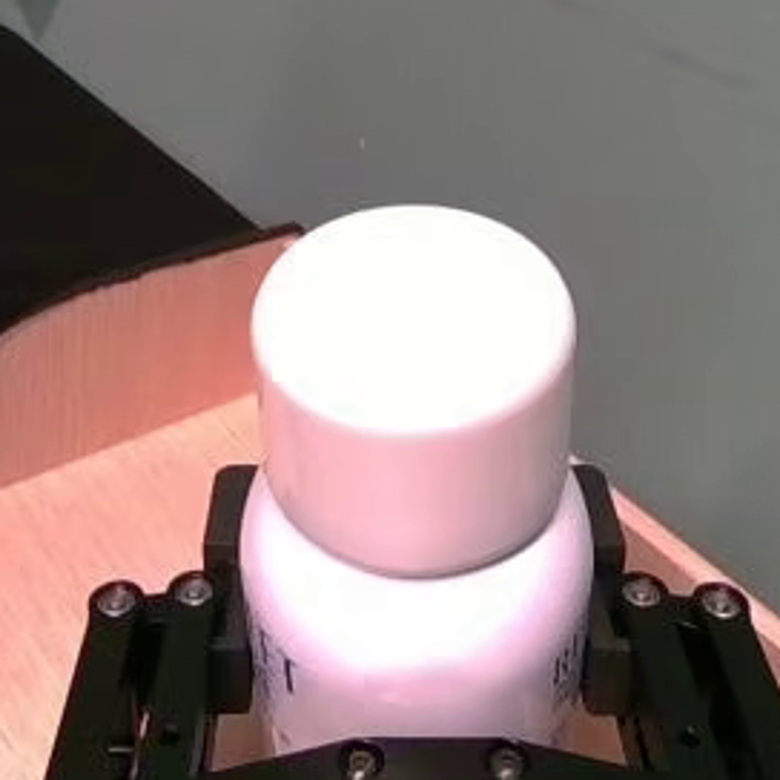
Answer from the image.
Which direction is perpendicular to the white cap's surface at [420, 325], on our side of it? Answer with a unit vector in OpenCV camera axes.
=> x=-0.02, y=-0.66, z=-0.75
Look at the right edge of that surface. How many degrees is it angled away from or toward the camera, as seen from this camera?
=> Toward by 1°.
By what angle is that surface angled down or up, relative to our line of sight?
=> Up by 45°.
